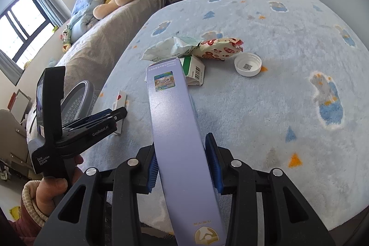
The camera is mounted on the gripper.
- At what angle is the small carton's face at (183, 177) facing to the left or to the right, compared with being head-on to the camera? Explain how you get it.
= Normal (right, down, forward): x=-0.13, y=-0.40, z=-0.91
Result: 8 degrees to the left.
